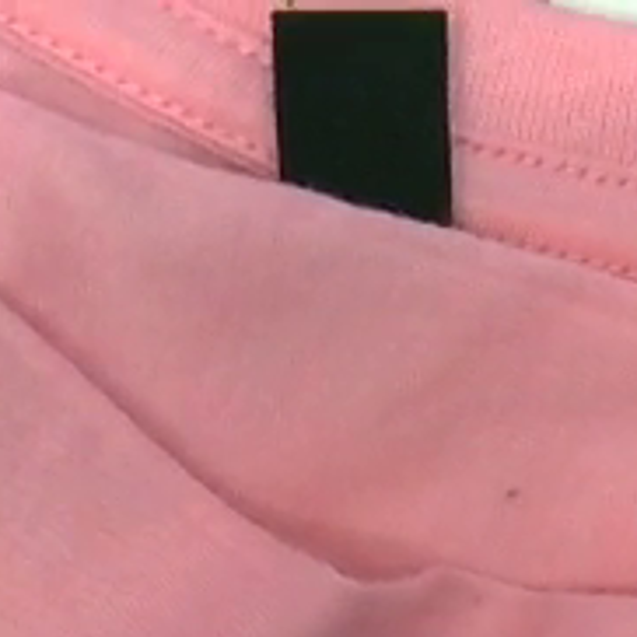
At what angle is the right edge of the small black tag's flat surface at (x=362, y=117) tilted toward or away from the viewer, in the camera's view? toward by 2 degrees
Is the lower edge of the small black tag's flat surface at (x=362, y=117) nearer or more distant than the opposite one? nearer
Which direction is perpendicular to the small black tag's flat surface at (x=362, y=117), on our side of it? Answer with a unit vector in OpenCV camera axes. [-0.07, -0.10, -0.99]
